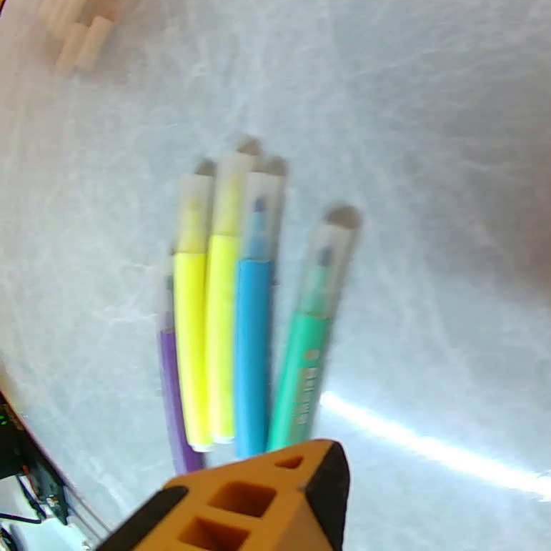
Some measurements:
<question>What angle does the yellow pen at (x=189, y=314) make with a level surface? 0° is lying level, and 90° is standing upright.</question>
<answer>4°</answer>
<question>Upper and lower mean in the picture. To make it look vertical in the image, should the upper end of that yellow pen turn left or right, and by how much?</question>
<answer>0°</answer>
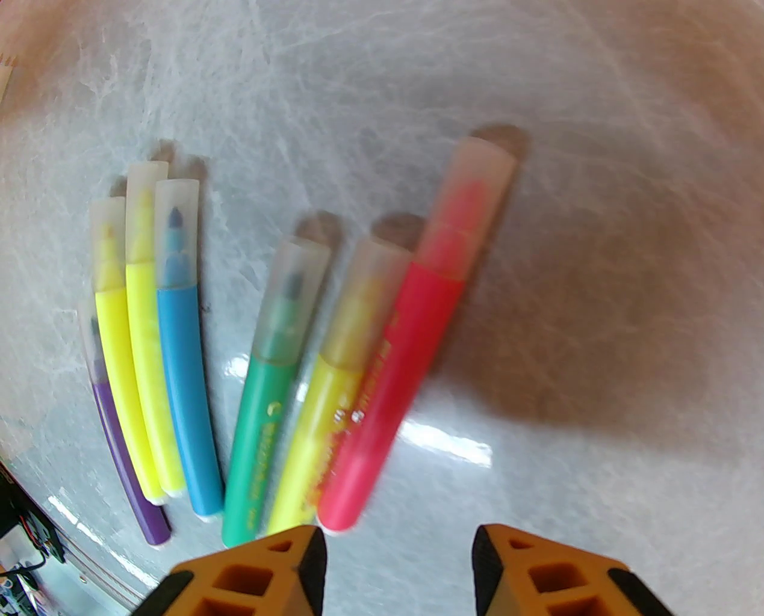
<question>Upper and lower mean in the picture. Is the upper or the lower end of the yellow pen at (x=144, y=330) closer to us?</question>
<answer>The upper end</answer>
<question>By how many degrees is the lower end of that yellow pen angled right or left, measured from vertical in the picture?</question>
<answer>6° right</answer>
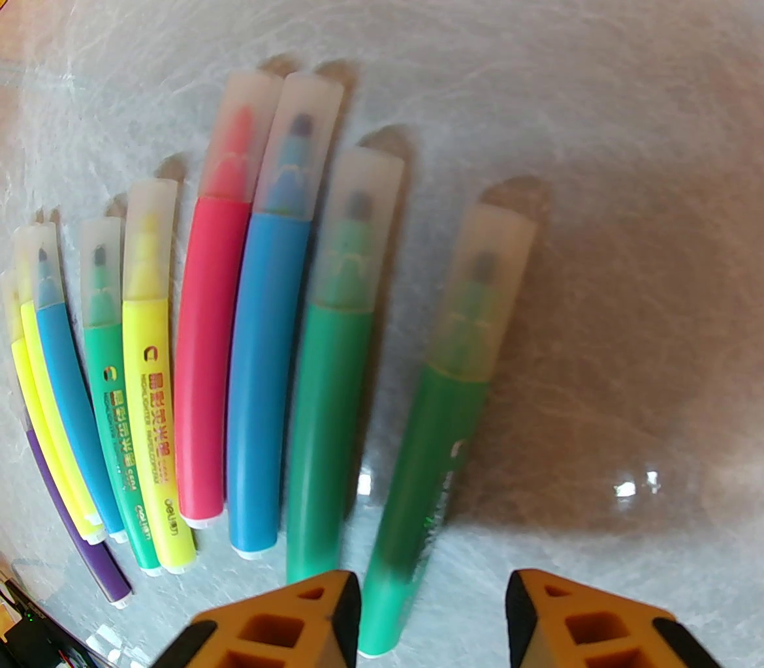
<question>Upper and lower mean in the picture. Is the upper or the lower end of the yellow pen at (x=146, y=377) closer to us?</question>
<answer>The upper end</answer>
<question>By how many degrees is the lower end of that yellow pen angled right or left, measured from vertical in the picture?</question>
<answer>3° right</answer>
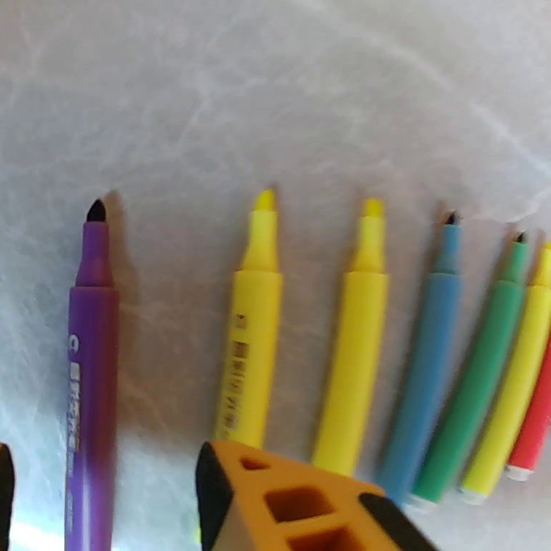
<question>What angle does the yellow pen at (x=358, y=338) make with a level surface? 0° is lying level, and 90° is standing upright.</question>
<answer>1°</answer>
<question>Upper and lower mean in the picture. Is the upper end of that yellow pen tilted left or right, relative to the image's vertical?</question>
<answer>Right</answer>
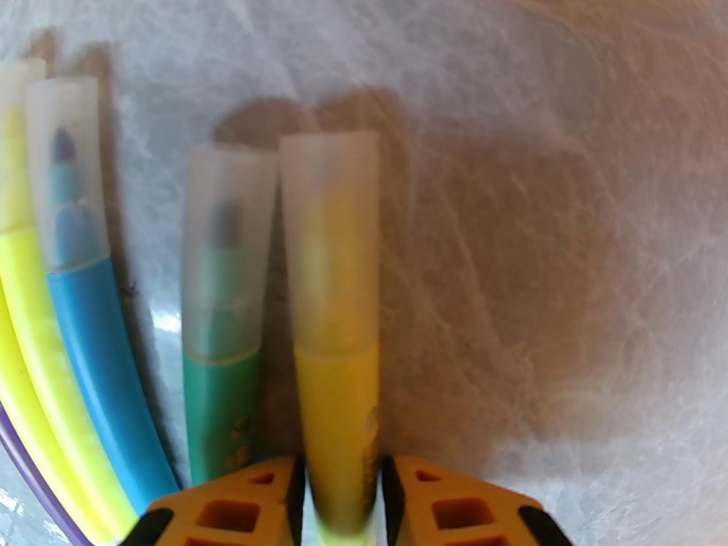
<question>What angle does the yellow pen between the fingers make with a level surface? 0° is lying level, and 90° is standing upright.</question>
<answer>3°</answer>
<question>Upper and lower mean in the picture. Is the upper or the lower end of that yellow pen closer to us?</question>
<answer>The upper end</answer>
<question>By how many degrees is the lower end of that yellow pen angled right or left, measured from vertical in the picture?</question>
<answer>3° right</answer>
